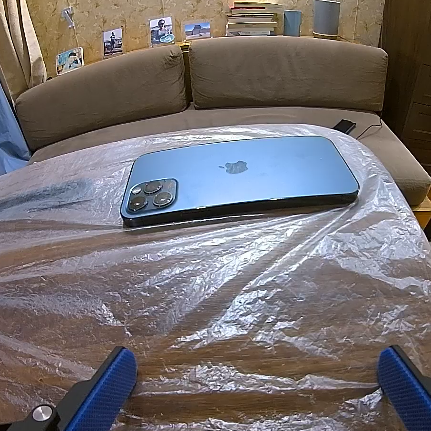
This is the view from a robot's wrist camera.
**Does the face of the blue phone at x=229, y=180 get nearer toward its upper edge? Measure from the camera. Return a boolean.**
false

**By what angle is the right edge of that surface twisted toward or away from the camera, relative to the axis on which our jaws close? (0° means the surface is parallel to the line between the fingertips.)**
0 deg

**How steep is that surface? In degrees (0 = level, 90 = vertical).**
1 deg

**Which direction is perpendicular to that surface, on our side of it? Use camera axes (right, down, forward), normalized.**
[-0.12, -0.70, -0.70]

